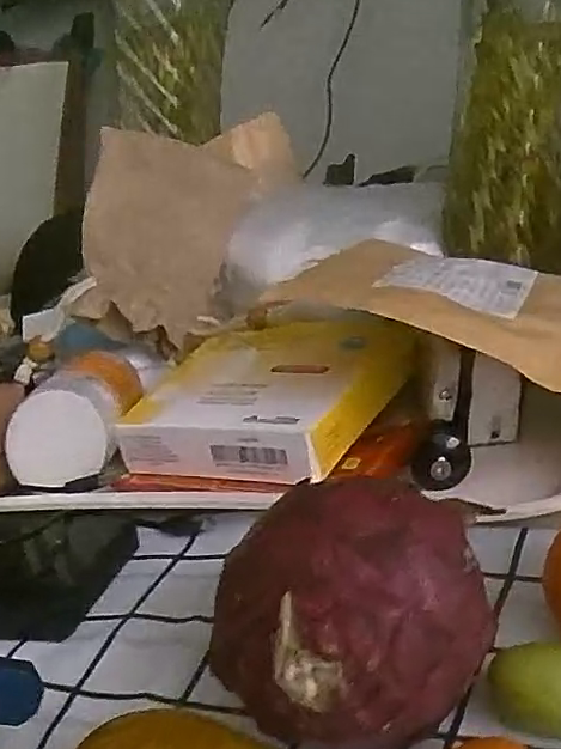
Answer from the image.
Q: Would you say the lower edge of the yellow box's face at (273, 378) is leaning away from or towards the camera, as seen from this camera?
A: towards the camera
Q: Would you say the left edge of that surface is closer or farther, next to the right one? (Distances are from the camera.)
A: farther
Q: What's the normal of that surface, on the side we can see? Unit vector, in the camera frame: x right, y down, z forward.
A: (-0.20, -0.86, -0.46)
